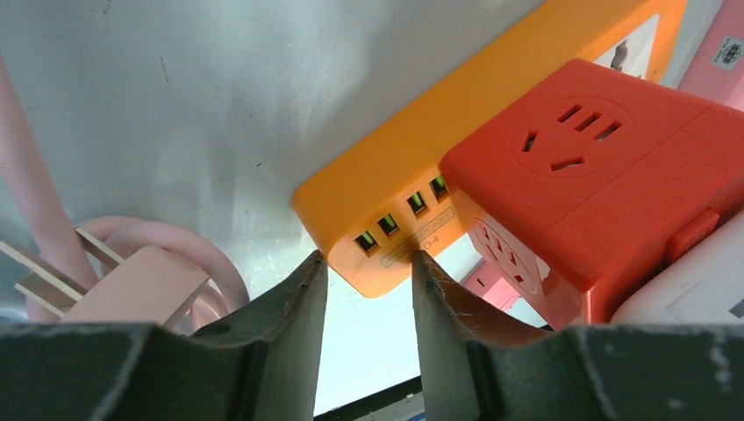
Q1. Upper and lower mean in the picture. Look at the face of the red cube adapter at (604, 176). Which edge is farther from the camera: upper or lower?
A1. upper

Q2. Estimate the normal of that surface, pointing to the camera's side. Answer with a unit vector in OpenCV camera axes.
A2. (-0.43, -0.57, -0.70)

